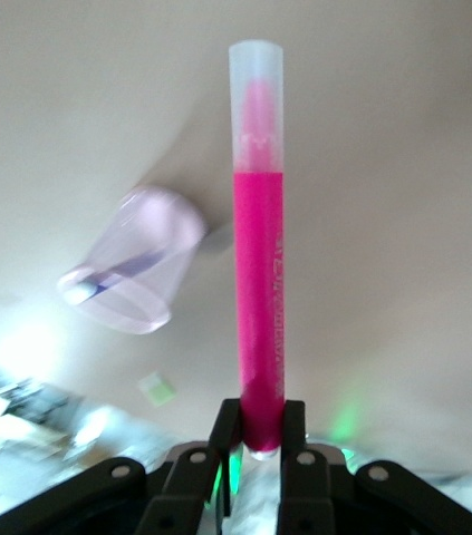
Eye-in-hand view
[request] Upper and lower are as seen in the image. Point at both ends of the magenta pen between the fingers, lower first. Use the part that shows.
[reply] column 264, row 457 and column 253, row 40
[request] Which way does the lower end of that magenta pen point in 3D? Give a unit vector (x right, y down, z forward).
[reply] x=0.04, y=0.97, z=0.23
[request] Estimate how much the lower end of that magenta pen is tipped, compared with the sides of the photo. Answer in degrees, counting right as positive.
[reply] 2
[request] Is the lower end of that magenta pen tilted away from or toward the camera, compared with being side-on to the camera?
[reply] Away
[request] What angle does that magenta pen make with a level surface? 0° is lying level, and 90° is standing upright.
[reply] 40 deg
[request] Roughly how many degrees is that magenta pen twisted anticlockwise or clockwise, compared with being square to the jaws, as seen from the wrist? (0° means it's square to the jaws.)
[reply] 0 deg
